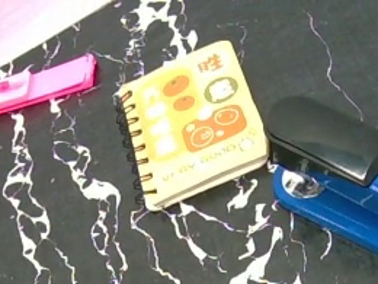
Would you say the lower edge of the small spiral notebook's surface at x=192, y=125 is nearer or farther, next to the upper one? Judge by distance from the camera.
nearer
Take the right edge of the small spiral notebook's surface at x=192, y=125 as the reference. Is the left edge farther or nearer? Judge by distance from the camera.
farther
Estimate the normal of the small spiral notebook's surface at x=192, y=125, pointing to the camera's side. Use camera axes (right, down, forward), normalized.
[-0.34, -0.61, -0.71]
